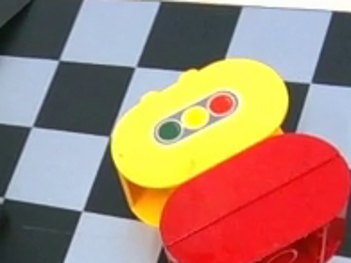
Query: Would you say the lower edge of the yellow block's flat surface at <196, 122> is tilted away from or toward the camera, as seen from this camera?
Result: toward
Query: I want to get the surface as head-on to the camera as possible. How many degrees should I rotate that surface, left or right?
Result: turn it right by 6 degrees
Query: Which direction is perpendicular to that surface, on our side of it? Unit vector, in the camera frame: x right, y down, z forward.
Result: x=-0.11, y=-0.59, z=-0.80
